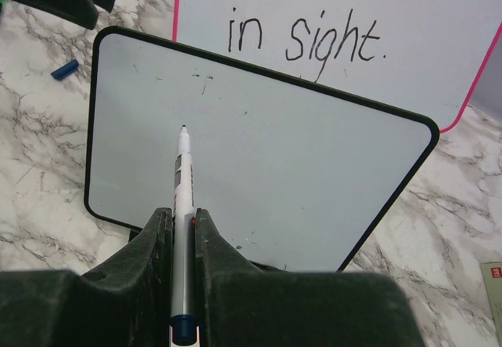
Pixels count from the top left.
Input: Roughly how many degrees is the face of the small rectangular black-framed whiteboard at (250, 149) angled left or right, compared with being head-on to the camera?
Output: 1 degree left.
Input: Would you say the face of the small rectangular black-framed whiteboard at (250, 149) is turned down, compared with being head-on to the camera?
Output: Yes.
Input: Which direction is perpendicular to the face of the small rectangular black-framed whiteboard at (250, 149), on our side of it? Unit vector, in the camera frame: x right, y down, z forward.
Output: [-0.02, 0.51, -0.86]
